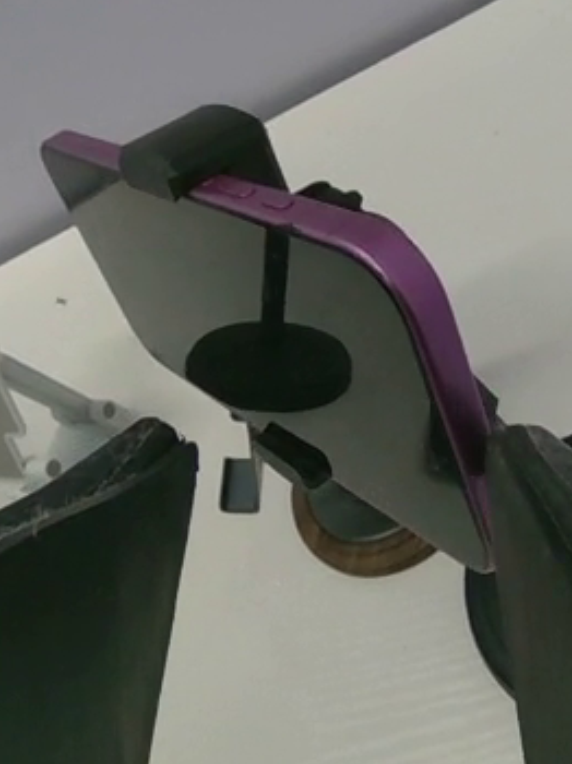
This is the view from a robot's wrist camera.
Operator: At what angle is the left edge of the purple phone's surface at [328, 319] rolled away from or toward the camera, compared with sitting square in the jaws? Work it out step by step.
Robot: Normal (right, down, forward): [-0.75, 0.57, -0.33]
Line between the fingertips: [1.00, 0.01, -0.07]
Result: 46° away.
